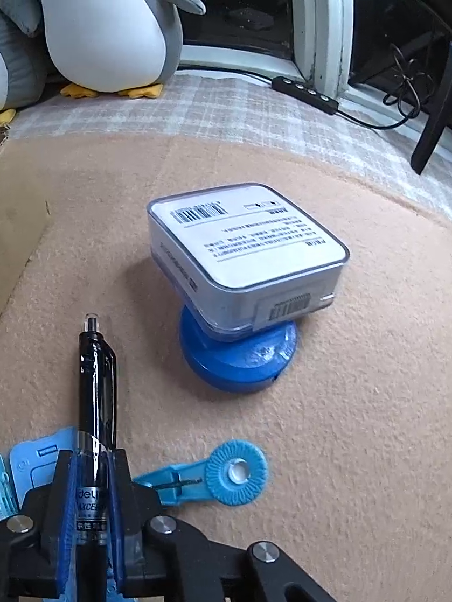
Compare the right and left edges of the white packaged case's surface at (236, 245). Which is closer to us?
The left edge

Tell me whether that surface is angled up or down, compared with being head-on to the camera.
Up

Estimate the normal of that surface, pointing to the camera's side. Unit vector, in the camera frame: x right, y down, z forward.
x=0.11, y=-0.70, z=-0.70

